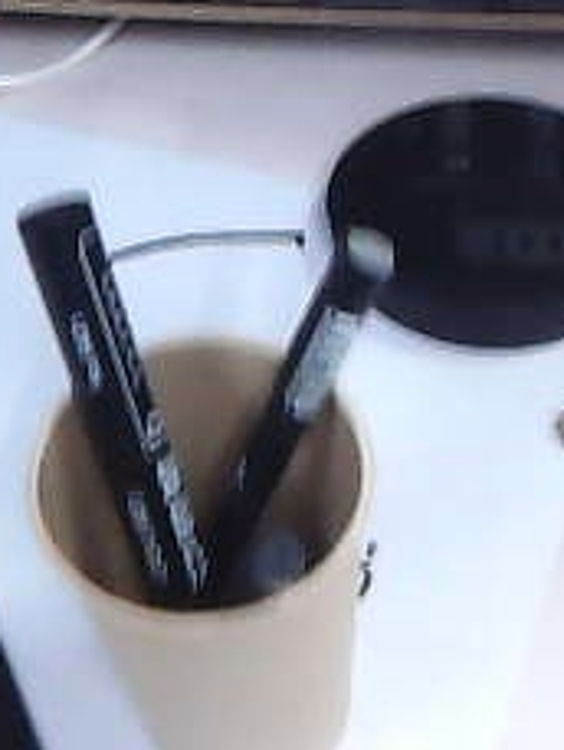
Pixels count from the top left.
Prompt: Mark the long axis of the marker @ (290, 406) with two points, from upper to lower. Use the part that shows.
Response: (374, 231) and (202, 589)

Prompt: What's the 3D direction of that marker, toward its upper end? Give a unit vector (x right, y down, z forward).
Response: [0.38, -0.75, -0.54]

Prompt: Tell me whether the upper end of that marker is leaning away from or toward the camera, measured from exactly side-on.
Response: Toward.

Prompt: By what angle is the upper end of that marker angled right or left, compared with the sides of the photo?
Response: 26 degrees right.

